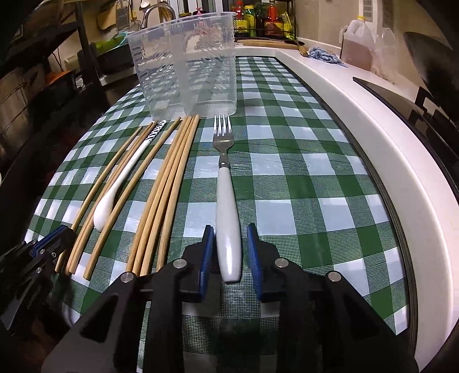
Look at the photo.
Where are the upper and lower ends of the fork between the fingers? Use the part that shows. column 222, row 114 and column 230, row 282
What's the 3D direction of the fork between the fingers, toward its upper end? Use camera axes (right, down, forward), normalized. x=-0.05, y=-0.73, z=0.68
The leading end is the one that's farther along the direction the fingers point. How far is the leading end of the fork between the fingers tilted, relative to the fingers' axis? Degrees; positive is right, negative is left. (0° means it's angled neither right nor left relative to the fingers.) -3
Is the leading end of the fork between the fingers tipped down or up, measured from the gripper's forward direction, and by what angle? up by 33 degrees
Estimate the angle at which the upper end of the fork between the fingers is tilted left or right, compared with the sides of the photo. left by 3 degrees
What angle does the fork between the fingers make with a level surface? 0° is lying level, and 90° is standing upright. 4 degrees
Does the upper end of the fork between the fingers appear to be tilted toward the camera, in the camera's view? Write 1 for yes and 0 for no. 0
